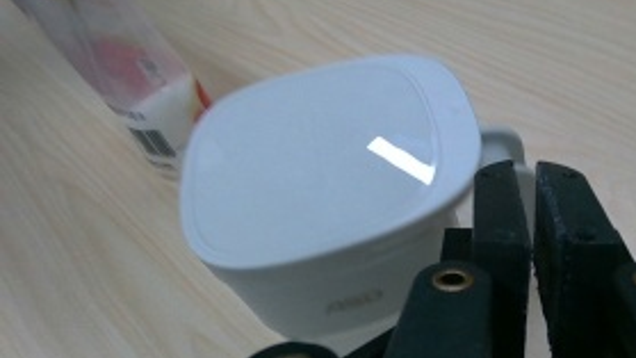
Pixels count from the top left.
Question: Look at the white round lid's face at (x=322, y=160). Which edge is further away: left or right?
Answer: The left edge

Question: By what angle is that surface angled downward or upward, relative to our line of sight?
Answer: Upward by 40°

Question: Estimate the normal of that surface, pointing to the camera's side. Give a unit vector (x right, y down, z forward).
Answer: x=-0.29, y=-0.59, z=-0.76

